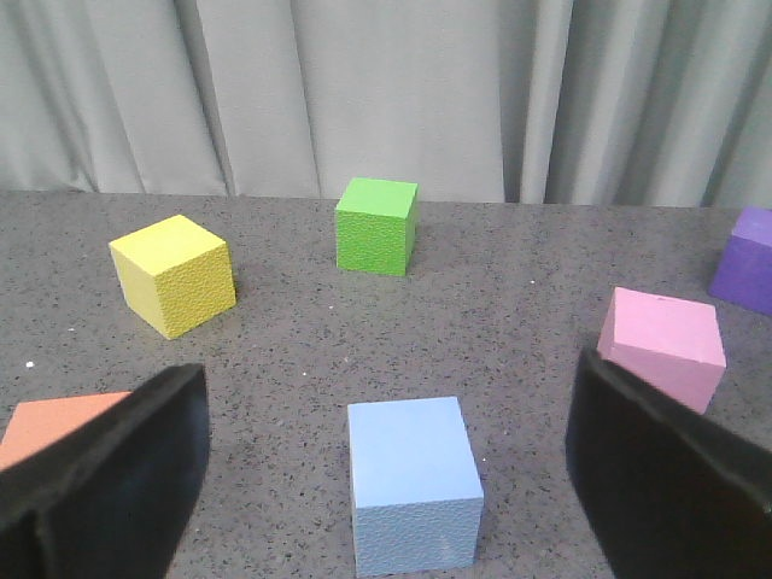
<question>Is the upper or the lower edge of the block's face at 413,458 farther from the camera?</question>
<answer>Upper</answer>
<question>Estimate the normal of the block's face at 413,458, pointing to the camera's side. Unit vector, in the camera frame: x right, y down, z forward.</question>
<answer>[0.02, -0.80, -0.60]</answer>
